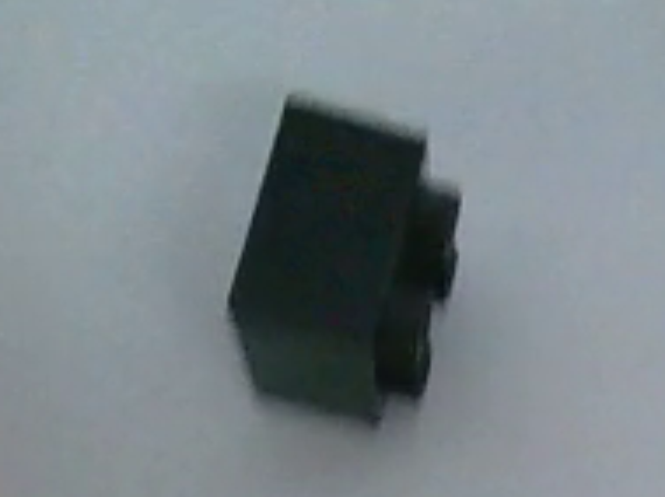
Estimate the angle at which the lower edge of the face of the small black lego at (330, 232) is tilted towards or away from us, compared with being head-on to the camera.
towards by 28 degrees
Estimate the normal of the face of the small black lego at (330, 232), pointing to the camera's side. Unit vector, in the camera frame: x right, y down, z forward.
[-0.06, -0.46, -0.88]
